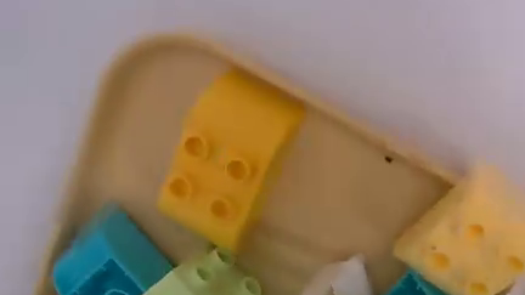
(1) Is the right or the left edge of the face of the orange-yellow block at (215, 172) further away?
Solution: Left
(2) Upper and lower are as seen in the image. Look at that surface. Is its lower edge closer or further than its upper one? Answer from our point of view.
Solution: Further
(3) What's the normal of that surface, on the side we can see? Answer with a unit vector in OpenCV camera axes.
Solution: (-0.36, 0.08, -0.93)
